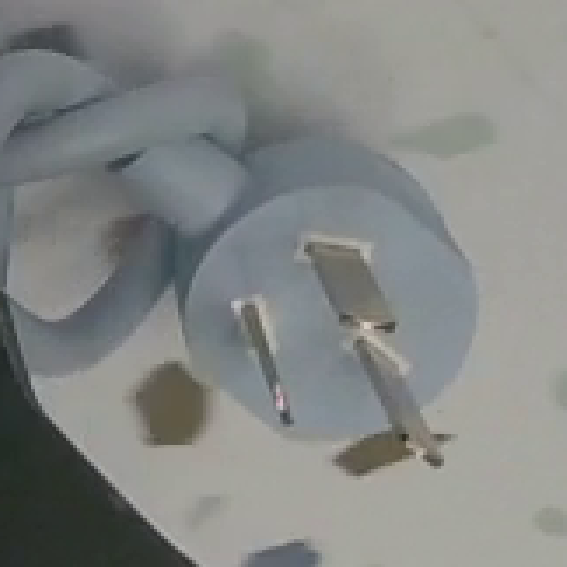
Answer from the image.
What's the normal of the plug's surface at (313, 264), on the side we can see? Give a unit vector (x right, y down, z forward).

[0.11, 0.30, -0.95]

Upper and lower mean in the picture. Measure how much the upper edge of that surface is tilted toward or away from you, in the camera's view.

17 degrees toward

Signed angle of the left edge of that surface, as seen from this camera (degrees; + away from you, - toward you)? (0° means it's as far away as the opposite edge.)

-8

